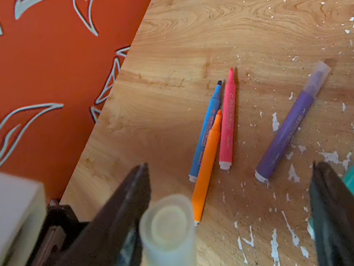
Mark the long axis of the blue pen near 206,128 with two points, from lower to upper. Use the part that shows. 189,181 and 221,80
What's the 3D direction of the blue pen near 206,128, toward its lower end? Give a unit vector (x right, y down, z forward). x=-0.35, y=0.93, z=-0.08
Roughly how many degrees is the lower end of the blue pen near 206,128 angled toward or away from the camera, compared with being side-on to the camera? Toward by 7 deg.
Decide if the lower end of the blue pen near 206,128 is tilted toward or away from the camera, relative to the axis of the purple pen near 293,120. Toward.
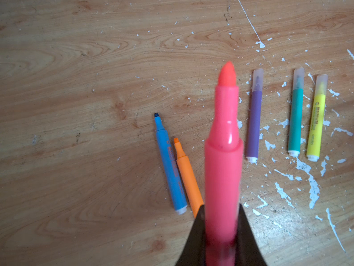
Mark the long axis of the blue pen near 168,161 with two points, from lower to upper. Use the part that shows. 181,213 and 156,112
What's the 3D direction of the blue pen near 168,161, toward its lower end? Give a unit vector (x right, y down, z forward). x=0.26, y=0.93, z=-0.26
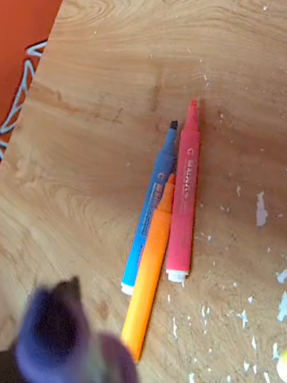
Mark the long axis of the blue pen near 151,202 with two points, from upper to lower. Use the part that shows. 177,121 and 122,292
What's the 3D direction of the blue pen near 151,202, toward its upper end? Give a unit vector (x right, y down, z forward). x=0.33, y=-0.94, z=-0.02
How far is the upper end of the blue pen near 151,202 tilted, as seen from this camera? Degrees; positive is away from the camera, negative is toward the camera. -2
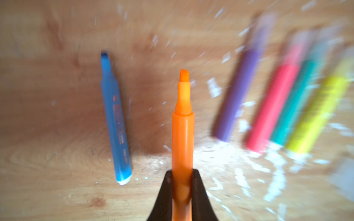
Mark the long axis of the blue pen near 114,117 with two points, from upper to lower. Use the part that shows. 104,51 and 125,184
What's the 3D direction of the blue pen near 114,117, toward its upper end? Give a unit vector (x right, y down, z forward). x=-0.13, y=-0.99, z=-0.09
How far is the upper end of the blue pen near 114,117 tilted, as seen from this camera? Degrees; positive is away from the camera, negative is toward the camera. -5
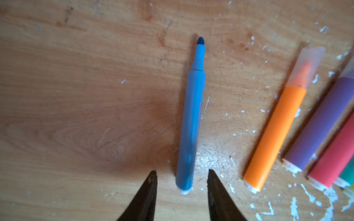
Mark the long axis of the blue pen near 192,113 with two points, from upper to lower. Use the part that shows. 201,37 and 182,194
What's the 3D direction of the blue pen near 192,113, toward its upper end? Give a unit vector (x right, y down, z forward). x=0.11, y=-0.99, z=-0.12
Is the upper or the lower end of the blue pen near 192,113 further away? Lower.
